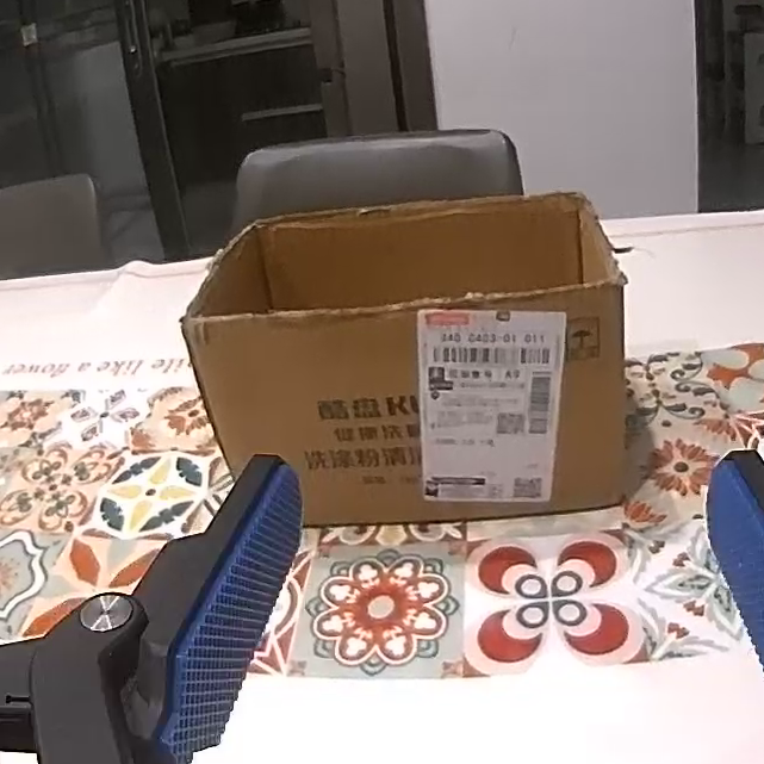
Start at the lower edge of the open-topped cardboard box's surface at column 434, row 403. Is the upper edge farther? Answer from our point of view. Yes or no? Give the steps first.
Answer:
Normal (right, down, forward): [-0.11, 0.56, -0.82]
Result: no
